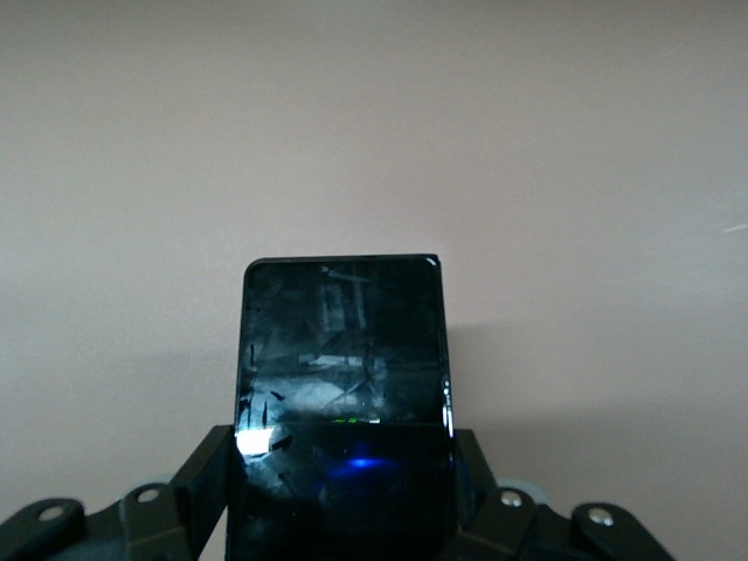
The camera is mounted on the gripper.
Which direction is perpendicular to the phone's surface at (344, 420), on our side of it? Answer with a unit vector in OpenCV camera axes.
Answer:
[-0.03, -0.33, -0.94]
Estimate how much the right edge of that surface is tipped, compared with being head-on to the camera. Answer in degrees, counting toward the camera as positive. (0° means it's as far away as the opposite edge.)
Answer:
6
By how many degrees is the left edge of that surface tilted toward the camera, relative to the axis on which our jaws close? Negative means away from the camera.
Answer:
-2
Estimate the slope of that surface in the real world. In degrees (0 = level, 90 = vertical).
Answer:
10°
